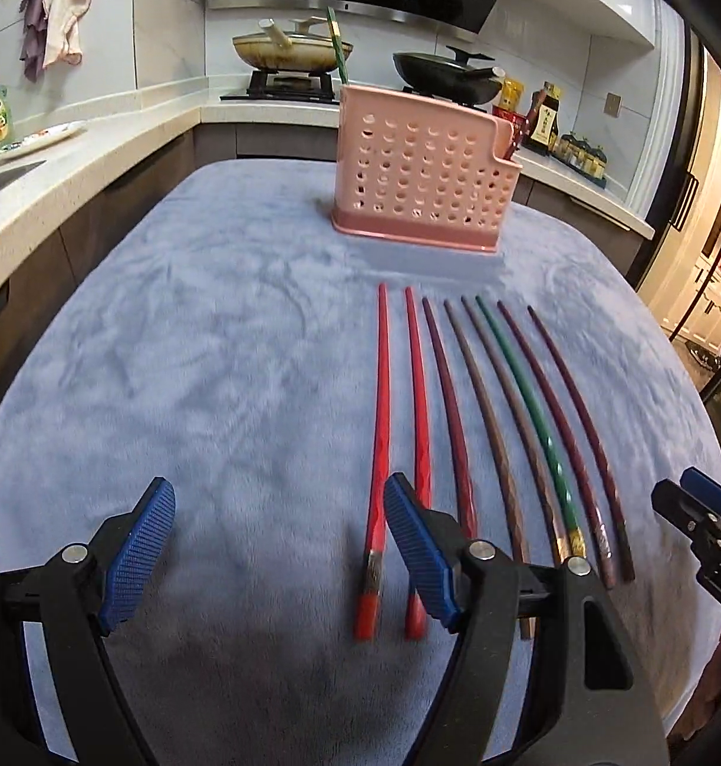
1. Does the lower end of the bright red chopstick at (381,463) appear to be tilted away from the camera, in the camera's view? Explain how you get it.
Ends: lower (362,640); upper (380,283)
Axis, upper to lower (right, down, forward): (-0.04, 0.76, -0.65)
Result: No
